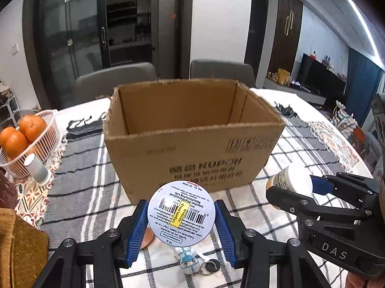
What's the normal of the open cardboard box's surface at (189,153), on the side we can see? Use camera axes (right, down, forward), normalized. x=0.25, y=0.68, z=-0.69
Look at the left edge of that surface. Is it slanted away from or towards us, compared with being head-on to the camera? Towards
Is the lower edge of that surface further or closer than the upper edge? Further
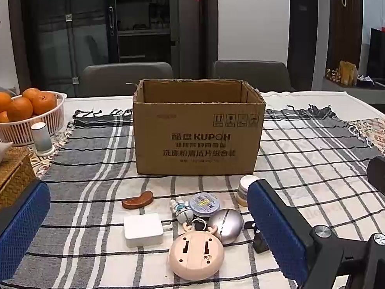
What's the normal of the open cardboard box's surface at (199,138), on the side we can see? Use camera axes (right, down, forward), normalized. x=0.10, y=0.55, z=-0.83
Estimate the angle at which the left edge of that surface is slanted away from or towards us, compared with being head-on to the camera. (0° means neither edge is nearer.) 8 degrees towards
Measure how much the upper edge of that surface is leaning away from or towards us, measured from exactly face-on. 32 degrees towards
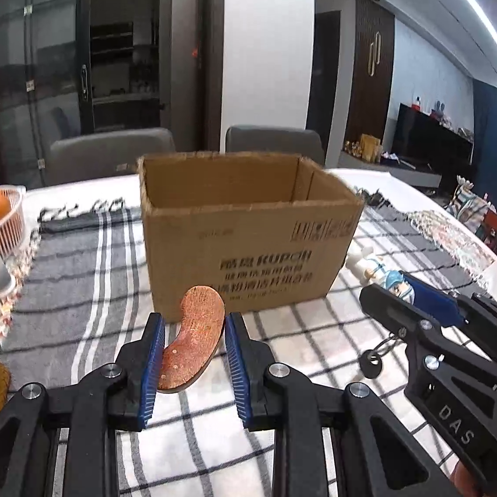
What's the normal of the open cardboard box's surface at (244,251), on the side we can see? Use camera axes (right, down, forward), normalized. x=0.33, y=0.61, z=-0.72
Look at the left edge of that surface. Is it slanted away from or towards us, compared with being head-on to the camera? Towards
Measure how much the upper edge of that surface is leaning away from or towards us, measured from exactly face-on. 41 degrees towards
